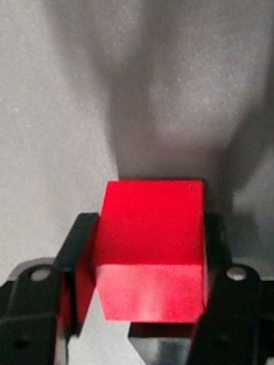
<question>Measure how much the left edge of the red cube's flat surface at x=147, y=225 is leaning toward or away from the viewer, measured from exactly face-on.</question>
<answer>Away by 4 degrees</answer>
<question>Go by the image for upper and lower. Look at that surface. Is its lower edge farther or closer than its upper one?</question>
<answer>Closer</answer>
